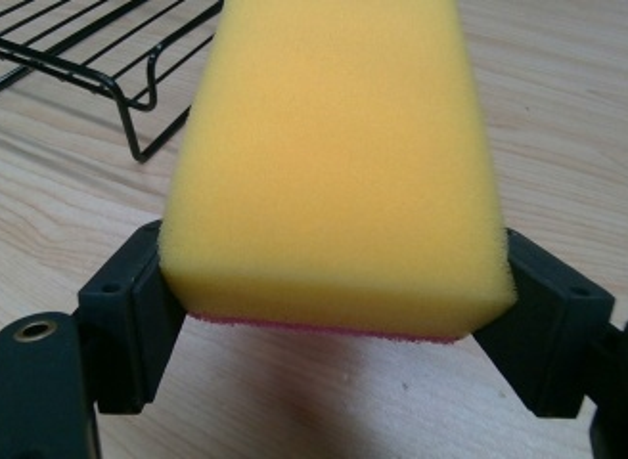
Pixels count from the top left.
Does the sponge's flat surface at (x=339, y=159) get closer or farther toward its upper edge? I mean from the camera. farther
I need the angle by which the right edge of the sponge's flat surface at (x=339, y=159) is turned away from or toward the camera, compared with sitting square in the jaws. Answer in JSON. {"direction": "away", "degrees": 1}
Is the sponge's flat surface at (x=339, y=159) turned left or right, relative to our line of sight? right
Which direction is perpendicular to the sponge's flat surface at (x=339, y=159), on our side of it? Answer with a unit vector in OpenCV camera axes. x=0.08, y=-0.44, z=-0.90
